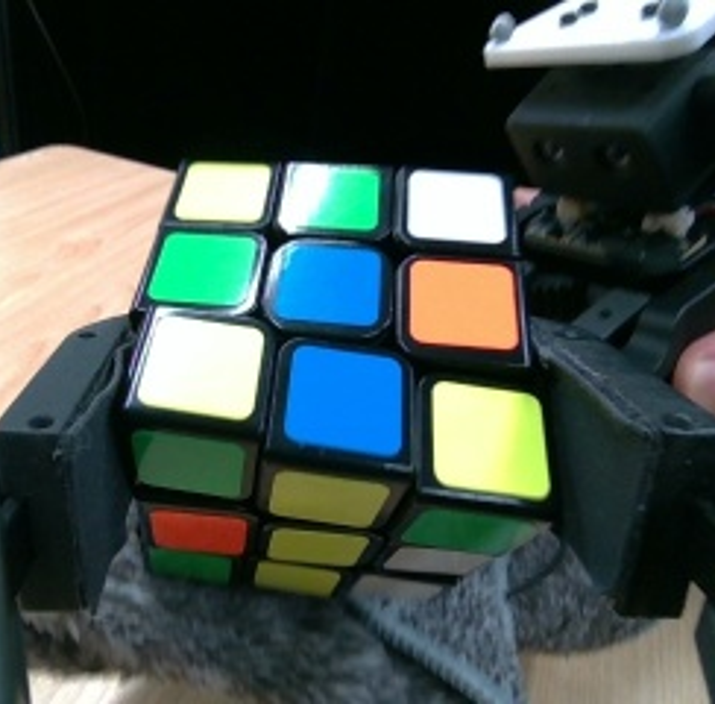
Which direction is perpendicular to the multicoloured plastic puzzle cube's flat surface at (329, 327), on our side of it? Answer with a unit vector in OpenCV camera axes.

x=0.10, y=-0.52, z=-0.85

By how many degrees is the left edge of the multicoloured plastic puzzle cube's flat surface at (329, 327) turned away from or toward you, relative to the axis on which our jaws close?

2 deg away

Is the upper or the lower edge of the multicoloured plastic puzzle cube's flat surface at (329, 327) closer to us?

Lower

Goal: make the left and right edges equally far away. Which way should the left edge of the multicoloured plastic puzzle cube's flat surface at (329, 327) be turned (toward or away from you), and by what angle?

Turn it 4 deg away from me

